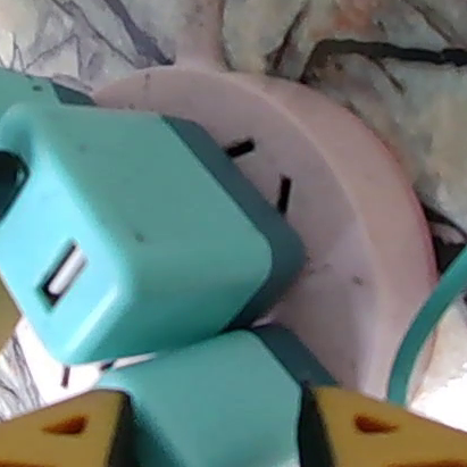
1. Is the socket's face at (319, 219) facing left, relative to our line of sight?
yep
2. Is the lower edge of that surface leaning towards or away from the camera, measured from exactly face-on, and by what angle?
2° away
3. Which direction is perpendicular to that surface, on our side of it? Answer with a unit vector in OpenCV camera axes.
(-0.58, 0.03, -0.81)
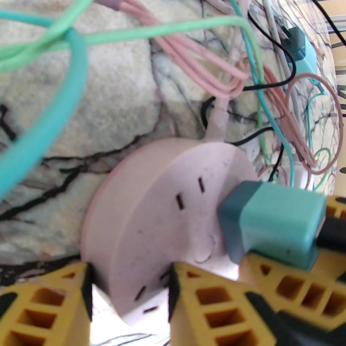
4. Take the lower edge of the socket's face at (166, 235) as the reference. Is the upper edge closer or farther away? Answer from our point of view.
closer
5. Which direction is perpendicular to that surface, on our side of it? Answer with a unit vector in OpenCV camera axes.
(0.64, 0.16, -0.75)
